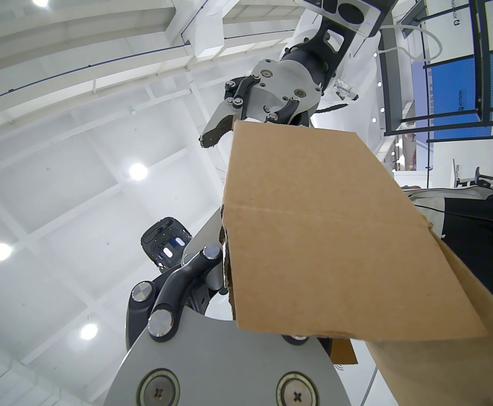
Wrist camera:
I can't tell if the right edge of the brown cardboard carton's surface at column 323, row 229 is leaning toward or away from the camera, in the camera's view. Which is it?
away
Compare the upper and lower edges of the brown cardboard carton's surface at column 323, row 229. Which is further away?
upper
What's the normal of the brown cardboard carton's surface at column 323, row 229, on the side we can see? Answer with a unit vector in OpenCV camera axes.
[0.08, -0.66, -0.75]
